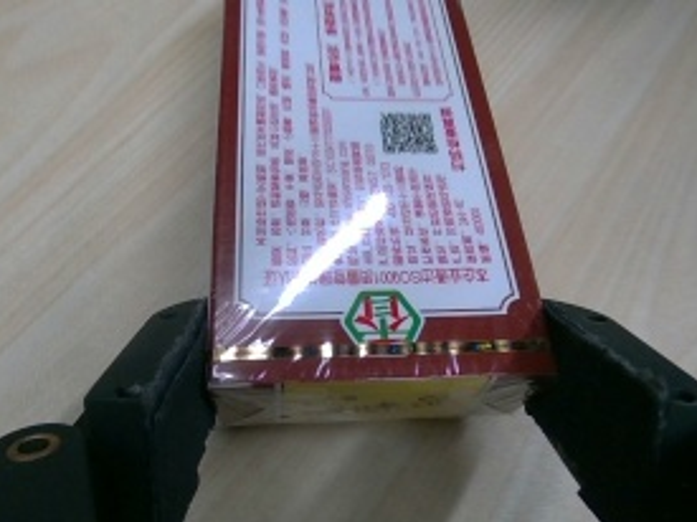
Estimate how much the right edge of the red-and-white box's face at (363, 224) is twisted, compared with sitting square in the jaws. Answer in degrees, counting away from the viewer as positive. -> 2
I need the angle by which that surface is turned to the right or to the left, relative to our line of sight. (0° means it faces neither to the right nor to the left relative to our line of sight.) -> right by 7°
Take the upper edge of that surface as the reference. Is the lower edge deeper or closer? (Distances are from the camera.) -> closer
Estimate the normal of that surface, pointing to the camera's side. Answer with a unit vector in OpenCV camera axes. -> (0.08, -0.50, -0.87)
